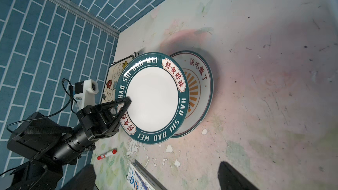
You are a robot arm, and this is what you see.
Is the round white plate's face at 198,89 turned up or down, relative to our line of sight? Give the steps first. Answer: Normal (right, down, forward): (-0.71, -0.28, -0.65)
Result: Up.
